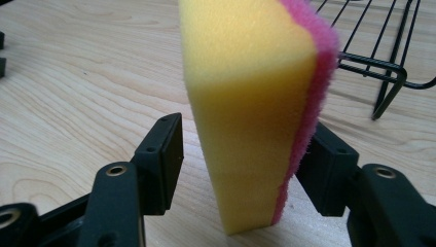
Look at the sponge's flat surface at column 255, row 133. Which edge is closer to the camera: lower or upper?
upper
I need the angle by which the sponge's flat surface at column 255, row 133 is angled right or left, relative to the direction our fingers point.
right by 7°
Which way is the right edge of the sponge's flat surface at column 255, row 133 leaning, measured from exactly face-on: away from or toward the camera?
away
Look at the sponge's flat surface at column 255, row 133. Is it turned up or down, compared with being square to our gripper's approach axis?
down
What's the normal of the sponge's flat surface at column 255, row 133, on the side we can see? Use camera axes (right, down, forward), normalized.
(0.10, 0.76, -0.64)
